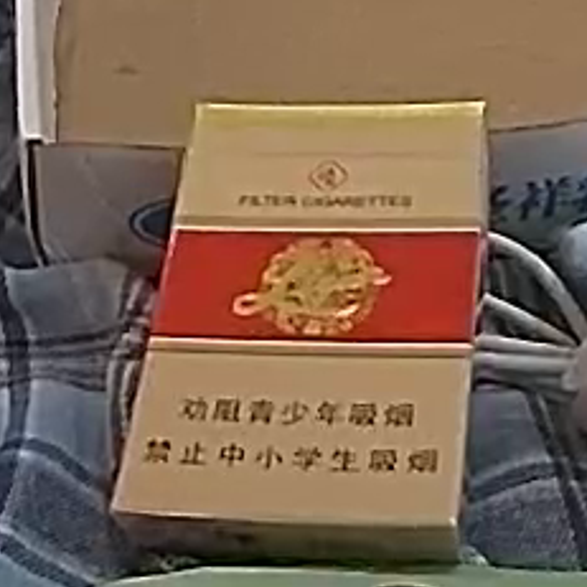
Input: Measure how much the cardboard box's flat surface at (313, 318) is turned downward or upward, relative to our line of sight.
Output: Upward by 28°.
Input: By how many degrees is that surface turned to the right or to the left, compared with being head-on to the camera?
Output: To the left by 7°.
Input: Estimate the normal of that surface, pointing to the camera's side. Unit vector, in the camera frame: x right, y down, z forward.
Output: (-0.11, -0.48, -0.87)
